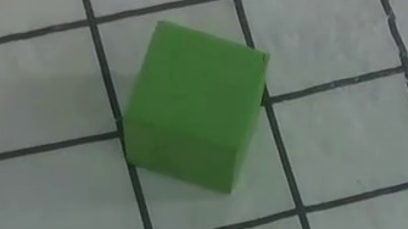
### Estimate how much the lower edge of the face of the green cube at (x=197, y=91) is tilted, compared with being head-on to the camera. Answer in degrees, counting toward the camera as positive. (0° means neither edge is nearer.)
24

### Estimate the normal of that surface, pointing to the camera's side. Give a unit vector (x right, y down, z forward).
(0.04, -0.38, -0.92)

